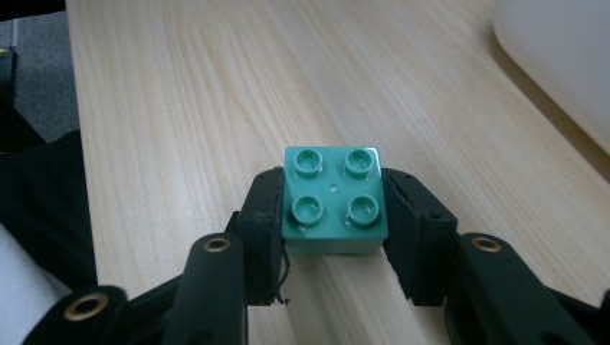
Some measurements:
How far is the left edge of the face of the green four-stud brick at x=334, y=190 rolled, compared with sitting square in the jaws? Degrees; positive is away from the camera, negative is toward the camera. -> 2
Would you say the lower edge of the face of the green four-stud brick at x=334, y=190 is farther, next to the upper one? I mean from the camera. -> no
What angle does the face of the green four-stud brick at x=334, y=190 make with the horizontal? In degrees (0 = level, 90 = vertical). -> 4 deg
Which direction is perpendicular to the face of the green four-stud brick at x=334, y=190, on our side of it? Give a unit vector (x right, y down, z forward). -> x=-0.02, y=-0.52, z=-0.85
